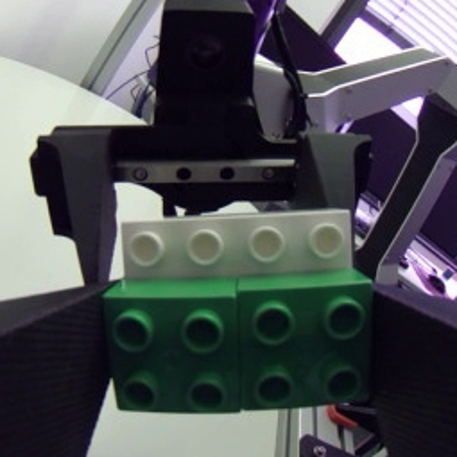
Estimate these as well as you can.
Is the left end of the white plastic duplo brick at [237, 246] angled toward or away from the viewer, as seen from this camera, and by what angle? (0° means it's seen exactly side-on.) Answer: Toward by 1 degree
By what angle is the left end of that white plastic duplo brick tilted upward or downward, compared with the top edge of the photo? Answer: Down by 3 degrees
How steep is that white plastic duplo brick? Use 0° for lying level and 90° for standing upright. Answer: 36 degrees
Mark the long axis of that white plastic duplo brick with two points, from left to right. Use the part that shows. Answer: [123, 251] and [352, 237]
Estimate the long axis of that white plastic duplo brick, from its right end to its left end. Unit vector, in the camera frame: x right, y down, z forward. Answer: x=-1.00, y=0.06, z=0.00
